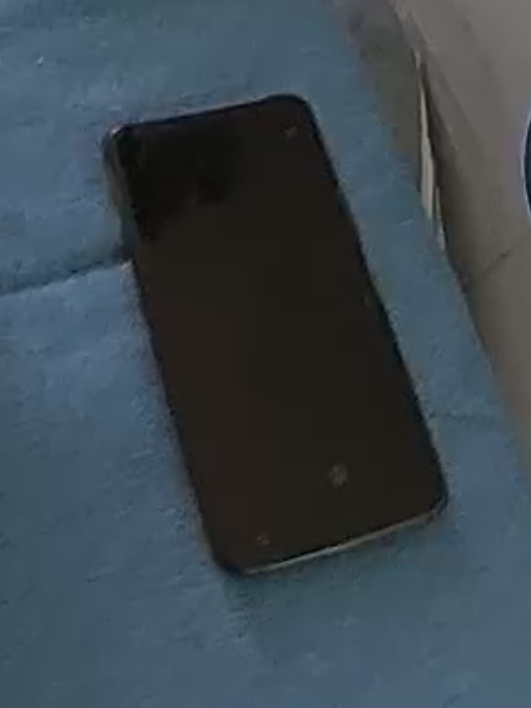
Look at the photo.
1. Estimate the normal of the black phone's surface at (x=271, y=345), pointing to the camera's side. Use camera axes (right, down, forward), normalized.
(0.20, -0.26, -0.94)
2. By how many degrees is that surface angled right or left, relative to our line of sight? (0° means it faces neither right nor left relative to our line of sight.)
Right by 13 degrees.
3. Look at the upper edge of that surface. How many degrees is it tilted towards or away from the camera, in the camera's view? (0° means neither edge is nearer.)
Away by 16 degrees.
